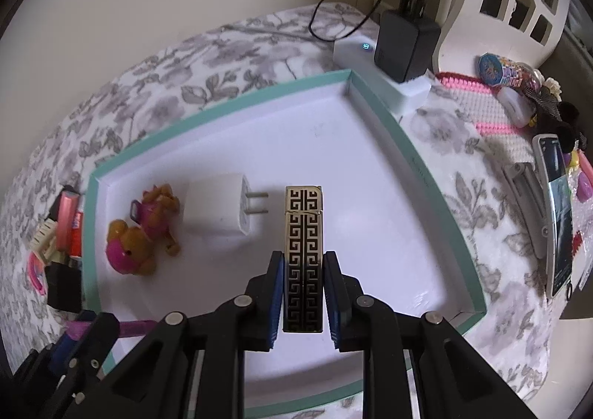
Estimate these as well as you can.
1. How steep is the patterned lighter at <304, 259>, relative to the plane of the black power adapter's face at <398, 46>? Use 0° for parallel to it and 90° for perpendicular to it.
34°
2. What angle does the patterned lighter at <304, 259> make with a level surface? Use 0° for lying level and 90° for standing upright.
6°
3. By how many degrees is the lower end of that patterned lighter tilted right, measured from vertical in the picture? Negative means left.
0
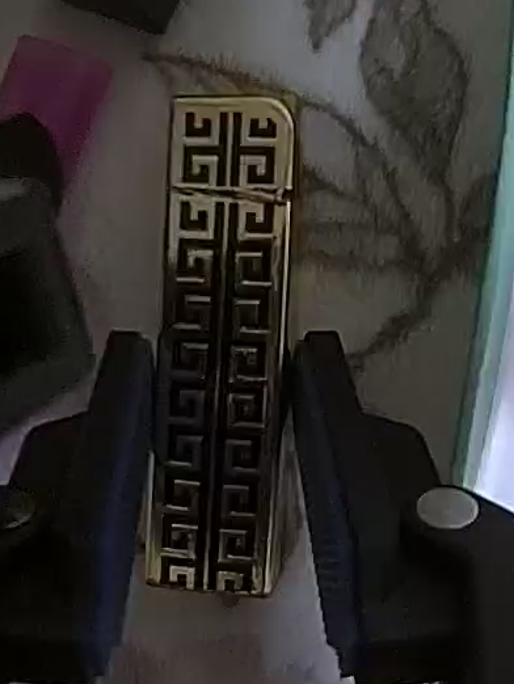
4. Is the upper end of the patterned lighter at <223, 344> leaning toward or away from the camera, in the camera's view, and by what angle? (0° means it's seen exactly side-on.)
toward by 4°
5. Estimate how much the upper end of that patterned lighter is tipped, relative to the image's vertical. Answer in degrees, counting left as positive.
-4
